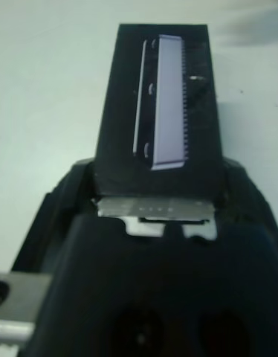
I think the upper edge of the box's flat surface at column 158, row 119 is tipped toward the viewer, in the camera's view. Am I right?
no
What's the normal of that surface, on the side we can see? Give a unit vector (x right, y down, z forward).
x=-0.10, y=-0.40, z=-0.91
